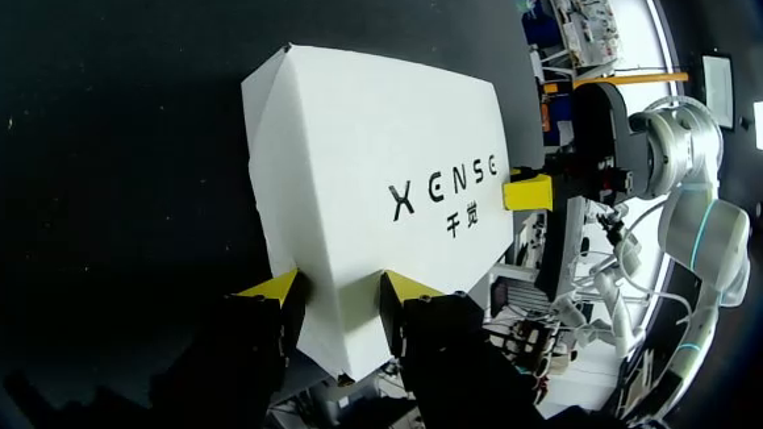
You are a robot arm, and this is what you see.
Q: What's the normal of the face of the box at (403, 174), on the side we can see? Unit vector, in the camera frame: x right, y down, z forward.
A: x=0.72, y=0.05, z=-0.69
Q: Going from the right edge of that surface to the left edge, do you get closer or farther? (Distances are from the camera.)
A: Closer
